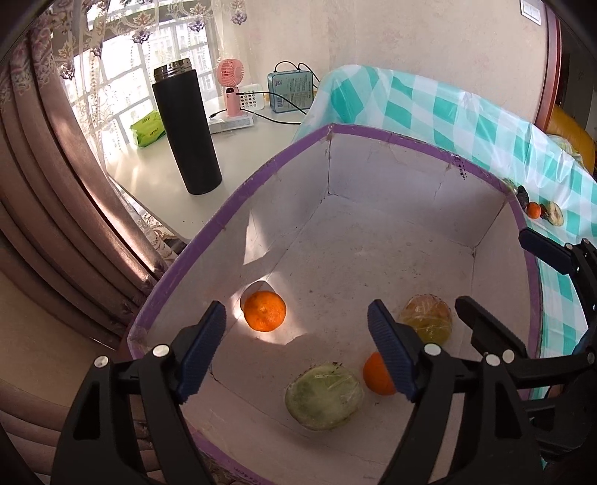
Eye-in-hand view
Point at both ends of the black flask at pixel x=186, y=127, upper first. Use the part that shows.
x=170, y=62 and x=207, y=193

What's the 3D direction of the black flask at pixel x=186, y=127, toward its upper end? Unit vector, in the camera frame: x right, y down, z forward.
(-0.04, -0.65, -0.76)

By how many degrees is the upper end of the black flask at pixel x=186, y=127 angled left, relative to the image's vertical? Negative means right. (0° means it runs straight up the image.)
16

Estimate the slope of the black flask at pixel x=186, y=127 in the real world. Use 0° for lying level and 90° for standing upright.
86°

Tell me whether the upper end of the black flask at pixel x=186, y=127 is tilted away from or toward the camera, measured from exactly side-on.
toward

